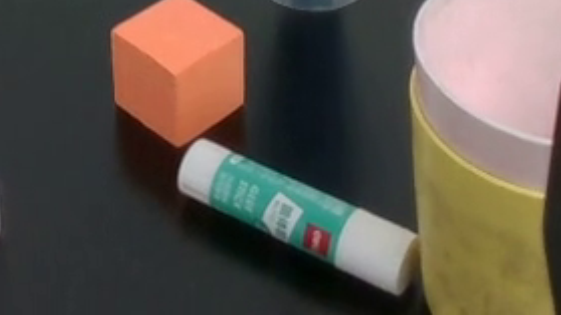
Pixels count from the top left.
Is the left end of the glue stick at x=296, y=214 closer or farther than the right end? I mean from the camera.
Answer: farther
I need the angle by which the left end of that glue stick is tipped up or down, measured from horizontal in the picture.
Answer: up by 24 deg
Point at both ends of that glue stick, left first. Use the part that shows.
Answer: x=182, y=162 and x=417, y=268
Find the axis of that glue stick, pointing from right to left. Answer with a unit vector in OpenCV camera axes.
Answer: [-0.86, -0.35, 0.36]
